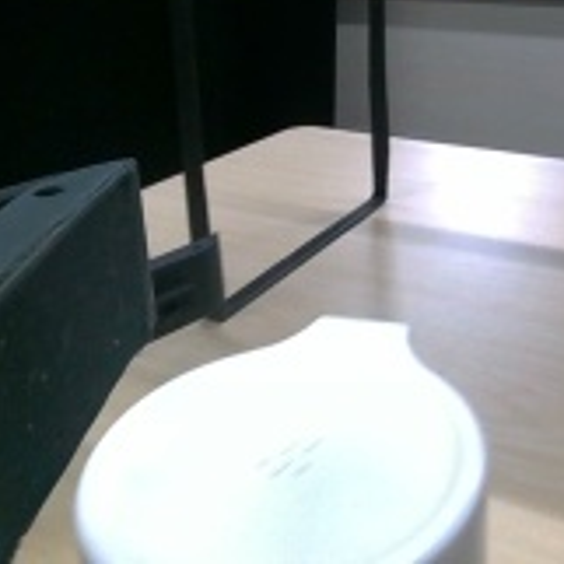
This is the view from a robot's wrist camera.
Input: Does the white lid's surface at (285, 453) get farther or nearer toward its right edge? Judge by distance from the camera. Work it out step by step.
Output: Normal (right, down, forward): [-0.08, -0.89, -0.44]
Result: Nearer
